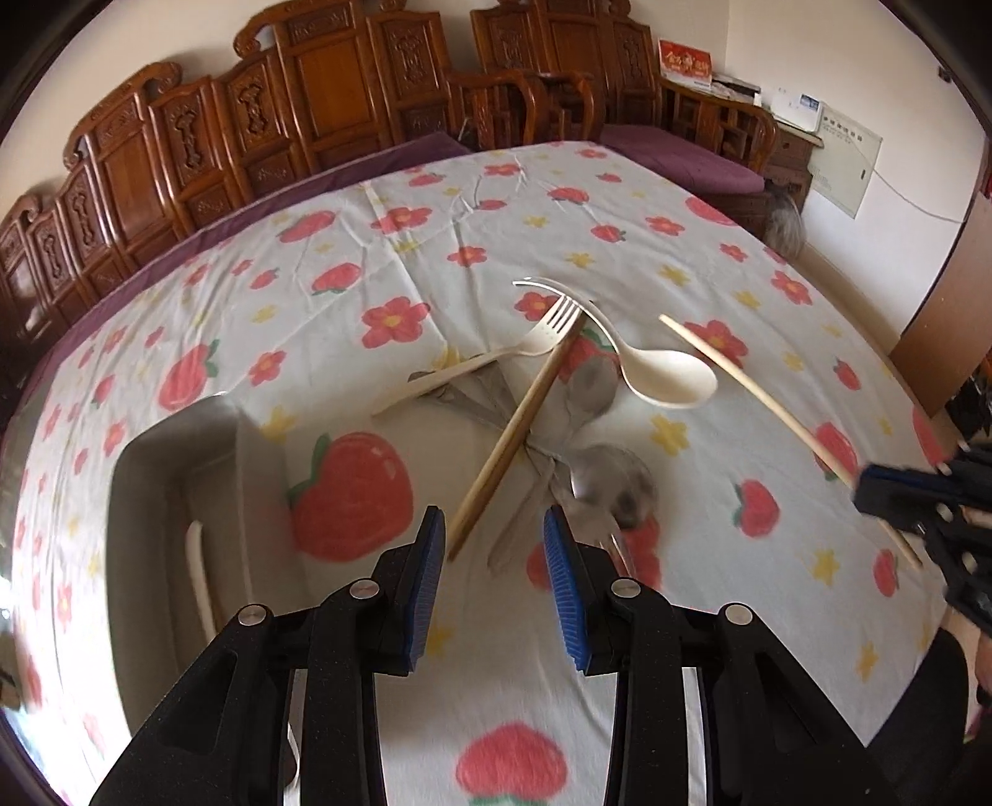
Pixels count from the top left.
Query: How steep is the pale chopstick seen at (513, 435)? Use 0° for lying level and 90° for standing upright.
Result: 2°
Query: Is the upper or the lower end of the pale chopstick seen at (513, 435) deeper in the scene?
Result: the upper end
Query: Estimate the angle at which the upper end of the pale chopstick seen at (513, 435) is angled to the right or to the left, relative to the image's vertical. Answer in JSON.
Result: {"direction": "right", "degrees": 30}
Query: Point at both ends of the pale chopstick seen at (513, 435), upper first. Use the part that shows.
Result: (582, 313) and (443, 557)
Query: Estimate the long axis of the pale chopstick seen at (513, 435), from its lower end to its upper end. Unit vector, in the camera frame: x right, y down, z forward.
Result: x=0.47, y=-0.75, z=0.46
